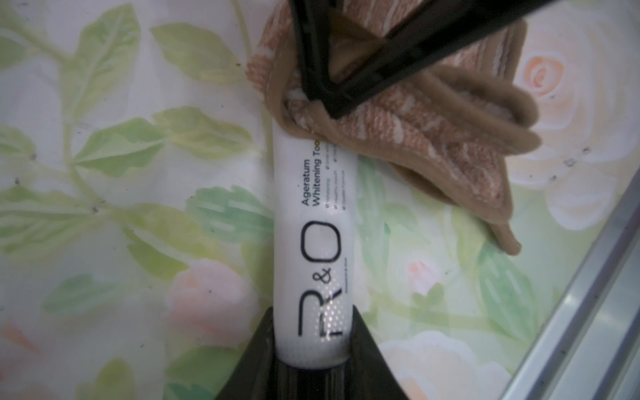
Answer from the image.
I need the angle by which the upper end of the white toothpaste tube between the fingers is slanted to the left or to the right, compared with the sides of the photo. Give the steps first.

Ends: upper (319, 124); lower (314, 369)
Result: 1 degree right

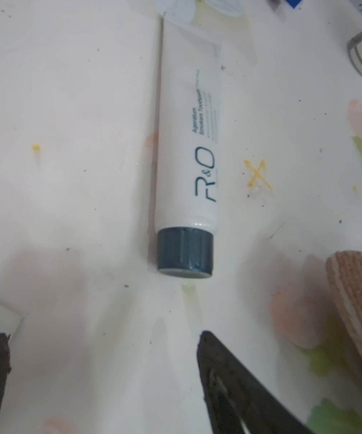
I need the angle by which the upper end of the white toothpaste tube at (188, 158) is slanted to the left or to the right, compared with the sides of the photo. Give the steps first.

Ends: upper (194, 13); lower (183, 277)
Result: 2 degrees right

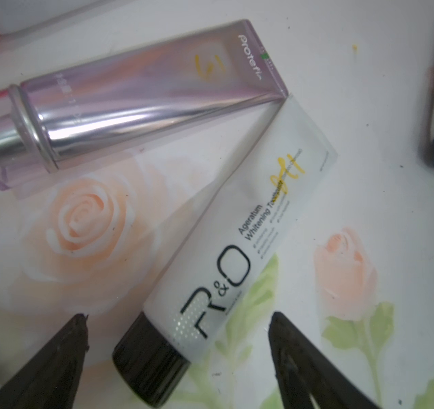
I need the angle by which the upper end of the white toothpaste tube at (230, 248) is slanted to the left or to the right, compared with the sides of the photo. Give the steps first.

Ends: upper (323, 113); lower (132, 389)
Result: 35 degrees right

